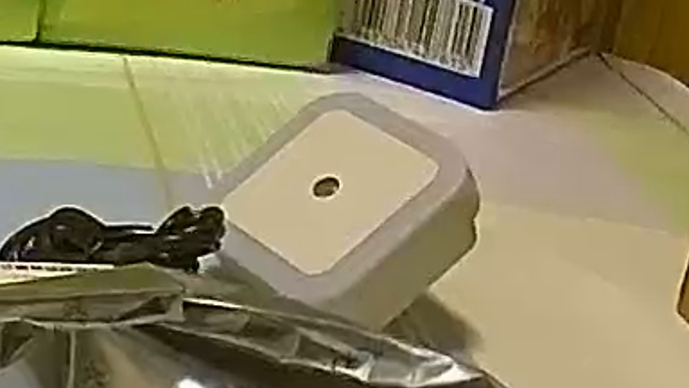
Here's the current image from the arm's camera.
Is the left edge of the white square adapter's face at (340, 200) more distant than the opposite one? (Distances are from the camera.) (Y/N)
Y
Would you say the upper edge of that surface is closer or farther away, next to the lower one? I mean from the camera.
Farther away
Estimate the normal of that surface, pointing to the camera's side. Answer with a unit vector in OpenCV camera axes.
x=-0.31, y=-0.66, z=-0.68
